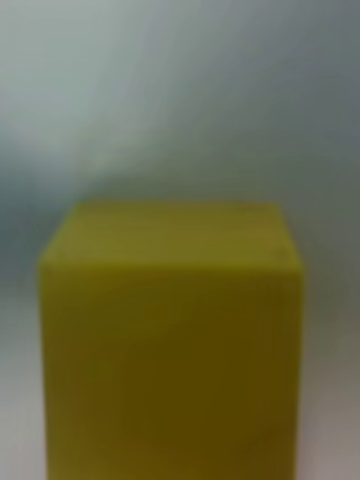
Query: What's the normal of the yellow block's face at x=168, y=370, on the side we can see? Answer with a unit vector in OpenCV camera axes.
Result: x=-0.02, y=0.25, z=-0.97
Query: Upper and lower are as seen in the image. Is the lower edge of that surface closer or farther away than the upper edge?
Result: farther away
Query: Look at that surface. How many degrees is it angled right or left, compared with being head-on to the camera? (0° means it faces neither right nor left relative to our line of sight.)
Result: 3 degrees left
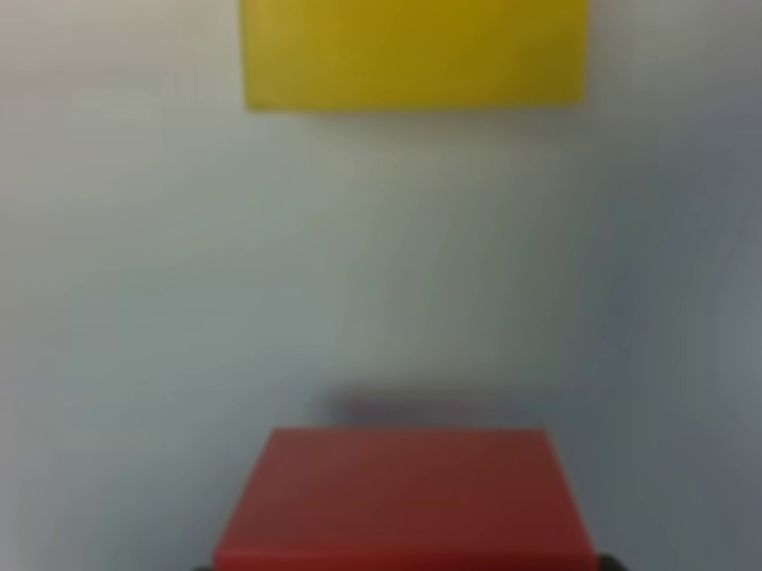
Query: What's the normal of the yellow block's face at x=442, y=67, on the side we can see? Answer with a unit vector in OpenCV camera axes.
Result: x=0.07, y=0.18, z=-0.98
